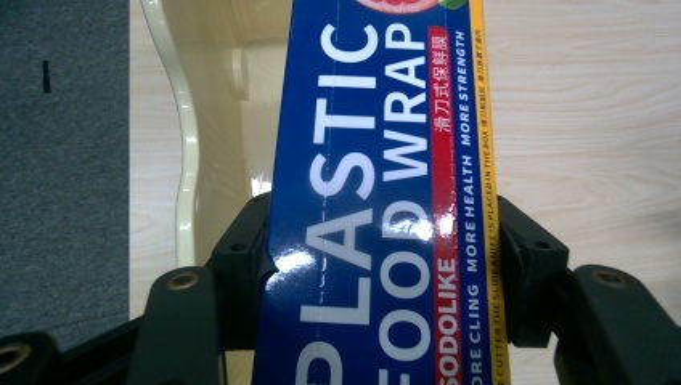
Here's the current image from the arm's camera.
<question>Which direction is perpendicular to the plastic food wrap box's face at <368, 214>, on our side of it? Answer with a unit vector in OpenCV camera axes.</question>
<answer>[0.01, -0.27, -0.96]</answer>
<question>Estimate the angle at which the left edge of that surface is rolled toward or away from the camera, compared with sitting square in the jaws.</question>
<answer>0 degrees</answer>
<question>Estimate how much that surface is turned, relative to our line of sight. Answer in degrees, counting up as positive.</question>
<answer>12</answer>
